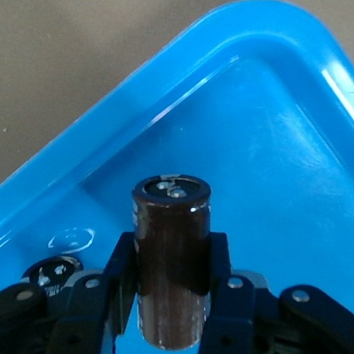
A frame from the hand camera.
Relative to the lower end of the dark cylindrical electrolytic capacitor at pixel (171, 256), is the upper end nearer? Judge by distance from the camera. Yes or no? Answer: Yes
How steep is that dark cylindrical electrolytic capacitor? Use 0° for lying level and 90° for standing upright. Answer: 2°
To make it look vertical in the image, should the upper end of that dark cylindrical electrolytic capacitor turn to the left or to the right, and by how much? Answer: Turn it right by 1°
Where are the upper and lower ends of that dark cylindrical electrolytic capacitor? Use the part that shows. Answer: (170, 175) and (173, 350)
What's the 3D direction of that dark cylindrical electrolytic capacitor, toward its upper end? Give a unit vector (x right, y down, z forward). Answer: (-0.01, -0.93, -0.36)
